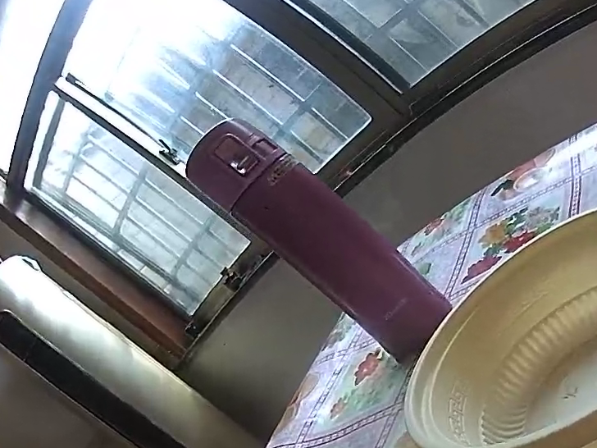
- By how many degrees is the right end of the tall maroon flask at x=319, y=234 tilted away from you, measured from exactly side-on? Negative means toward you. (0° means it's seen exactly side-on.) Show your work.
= Ends: right x=431, y=341; left x=203, y=137
Axis, left to right (right, down, forward): (0.73, 0.68, 0.03)
Result: 5
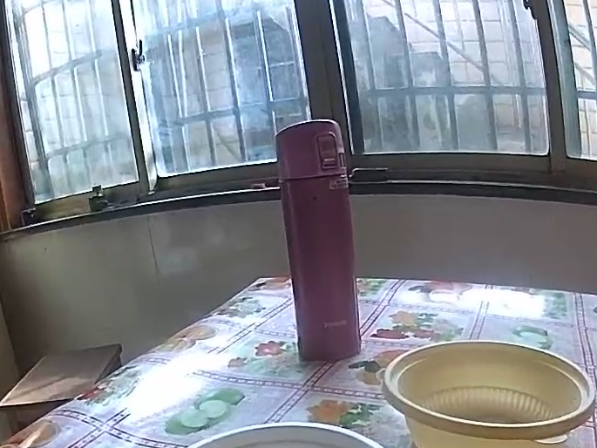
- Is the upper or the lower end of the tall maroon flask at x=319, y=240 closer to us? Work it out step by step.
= Ends: lower x=332, y=360; upper x=302, y=121
Axis, upper to lower (right, down, forward): (0.12, 0.98, 0.15)
Result: Upper.
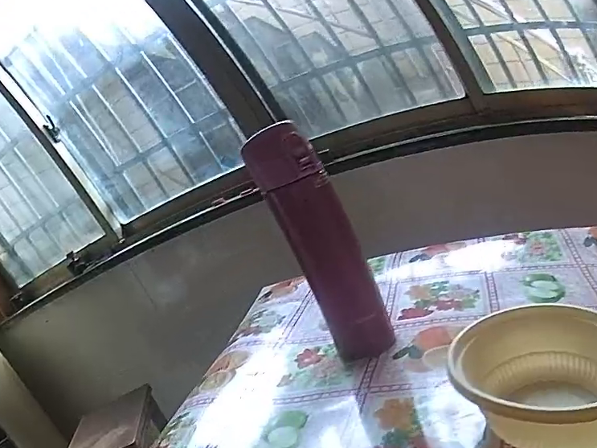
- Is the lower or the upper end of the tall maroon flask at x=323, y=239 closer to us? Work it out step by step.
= Ends: lower x=371, y=356; upper x=263, y=127
Axis, upper to lower (right, down, forward): (0.40, 0.90, 0.17)
Result: Upper.
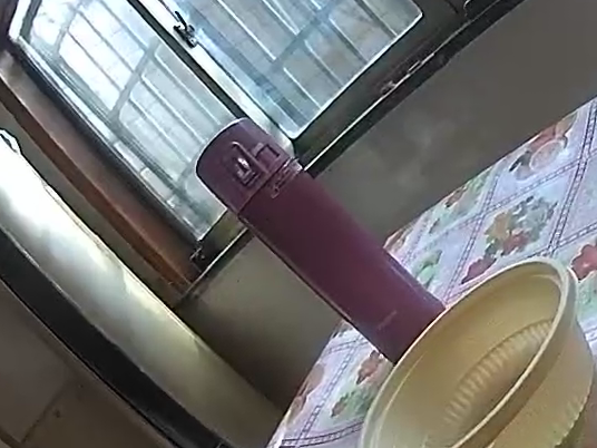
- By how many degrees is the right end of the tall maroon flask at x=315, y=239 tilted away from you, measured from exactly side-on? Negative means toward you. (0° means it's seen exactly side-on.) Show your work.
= Ends: right x=422, y=333; left x=210, y=142
Axis, left to right (right, down, forward): (0.75, 0.66, 0.07)
Result: 6
